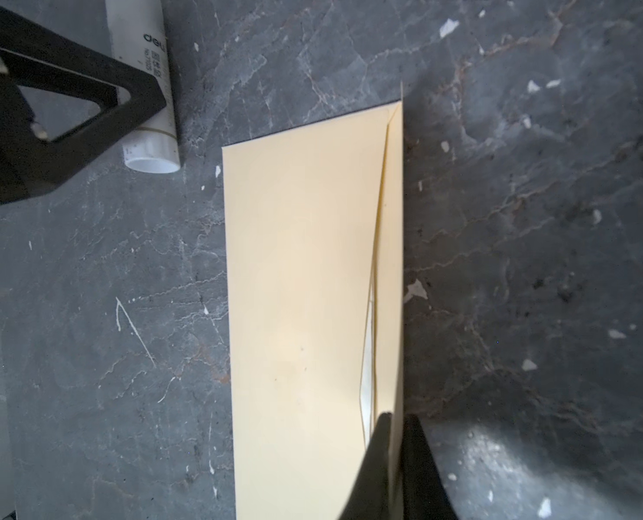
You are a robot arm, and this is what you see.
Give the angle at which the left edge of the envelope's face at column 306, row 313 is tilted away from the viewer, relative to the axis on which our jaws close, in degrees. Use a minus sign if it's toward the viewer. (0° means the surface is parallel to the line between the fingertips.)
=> 28
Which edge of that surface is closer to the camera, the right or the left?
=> the right edge
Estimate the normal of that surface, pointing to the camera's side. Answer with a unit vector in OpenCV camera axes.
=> [-0.67, 0.04, -0.74]
